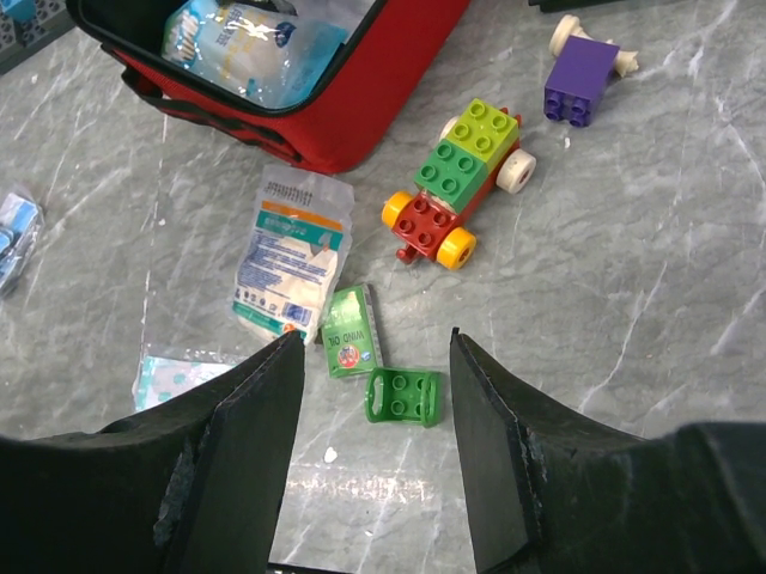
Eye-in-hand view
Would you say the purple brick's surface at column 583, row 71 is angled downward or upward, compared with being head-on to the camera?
upward
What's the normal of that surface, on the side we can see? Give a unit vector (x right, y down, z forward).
x=-0.30, y=-0.18, z=-0.94
